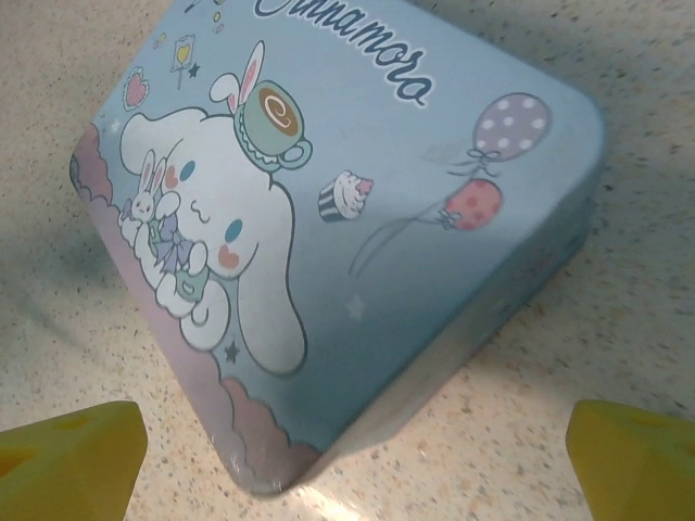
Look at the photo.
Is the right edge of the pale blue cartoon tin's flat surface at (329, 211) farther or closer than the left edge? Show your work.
Normal (right, down, forward): [-0.48, -0.21, -0.85]
Result: Closer.
